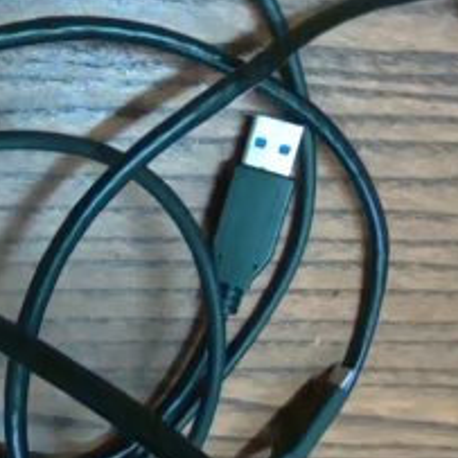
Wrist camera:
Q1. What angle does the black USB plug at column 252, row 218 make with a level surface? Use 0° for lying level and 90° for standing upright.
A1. 3 degrees

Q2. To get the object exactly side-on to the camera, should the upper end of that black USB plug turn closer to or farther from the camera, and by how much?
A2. turn it 1 degree closer to the camera

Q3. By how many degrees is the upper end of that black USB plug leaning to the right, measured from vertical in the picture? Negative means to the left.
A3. 17

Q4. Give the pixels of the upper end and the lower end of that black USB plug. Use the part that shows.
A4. column 282, row 120 and column 223, row 310

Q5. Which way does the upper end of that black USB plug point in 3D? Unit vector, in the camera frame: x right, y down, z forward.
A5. (0.29, -0.96, 0.00)

